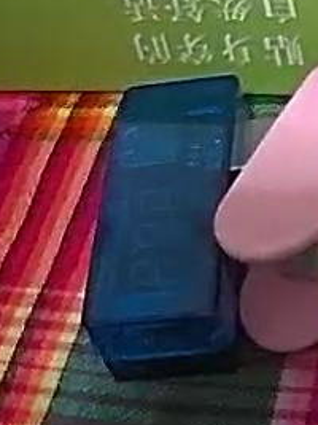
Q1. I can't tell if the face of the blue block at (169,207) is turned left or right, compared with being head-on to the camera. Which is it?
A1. Left

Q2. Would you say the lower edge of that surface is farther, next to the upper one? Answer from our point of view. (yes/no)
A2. No

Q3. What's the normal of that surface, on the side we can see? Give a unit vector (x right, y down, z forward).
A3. (-0.31, -0.63, -0.71)

